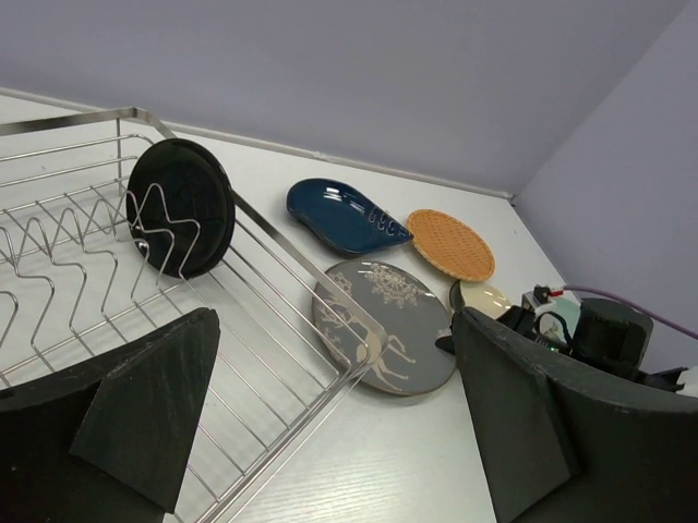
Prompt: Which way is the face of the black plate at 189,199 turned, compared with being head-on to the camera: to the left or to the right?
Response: To the left.

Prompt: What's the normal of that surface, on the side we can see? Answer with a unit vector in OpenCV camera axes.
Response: x=-0.36, y=0.12, z=-0.92

